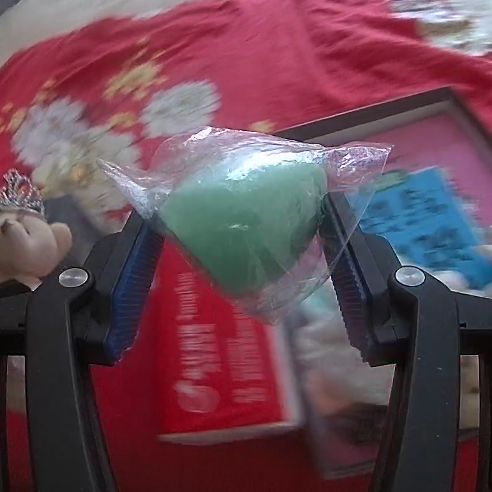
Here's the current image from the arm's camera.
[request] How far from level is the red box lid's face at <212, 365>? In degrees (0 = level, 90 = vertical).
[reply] 5°
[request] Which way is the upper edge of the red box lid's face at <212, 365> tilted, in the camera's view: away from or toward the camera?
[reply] away from the camera
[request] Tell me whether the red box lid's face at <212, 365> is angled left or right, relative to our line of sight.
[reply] left
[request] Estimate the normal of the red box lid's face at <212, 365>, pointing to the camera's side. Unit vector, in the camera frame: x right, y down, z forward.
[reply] (-0.12, -0.49, -0.86)
